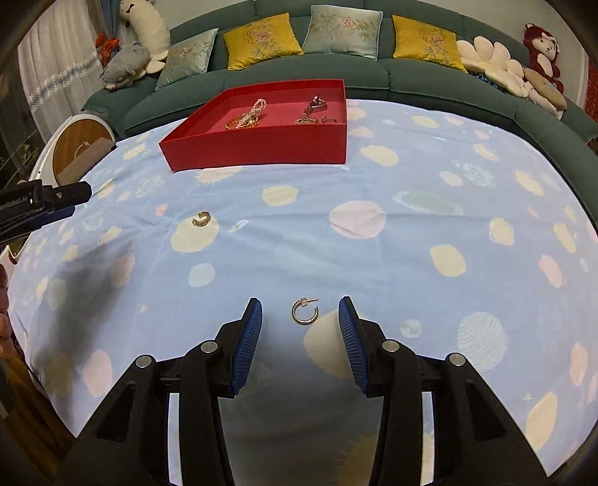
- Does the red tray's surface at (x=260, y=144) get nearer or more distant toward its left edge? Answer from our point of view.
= more distant
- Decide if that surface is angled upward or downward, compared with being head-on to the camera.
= downward
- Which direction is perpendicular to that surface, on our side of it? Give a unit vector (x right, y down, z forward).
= [-0.15, 0.80, -0.59]
